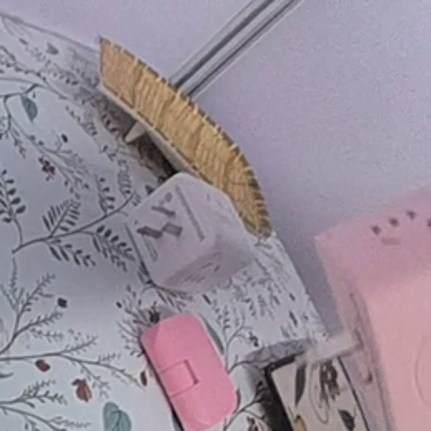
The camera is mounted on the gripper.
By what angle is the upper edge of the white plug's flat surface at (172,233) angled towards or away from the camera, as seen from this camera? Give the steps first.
Normal (right, down, forward): [-0.52, -0.07, -0.85]
Result: 3 deg away
